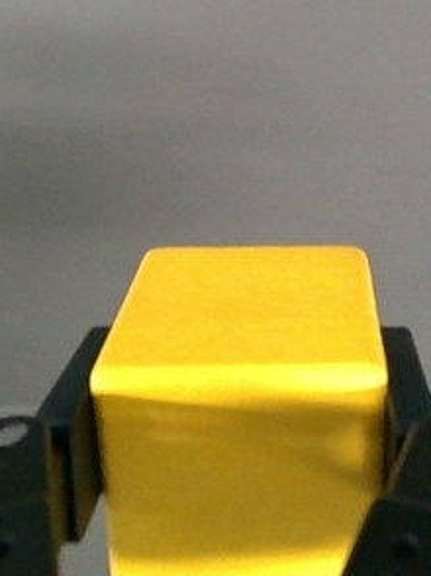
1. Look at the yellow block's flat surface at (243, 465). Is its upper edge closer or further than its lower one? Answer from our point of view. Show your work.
Normal (right, down, forward): (-0.13, 0.45, -0.88)
Result: closer
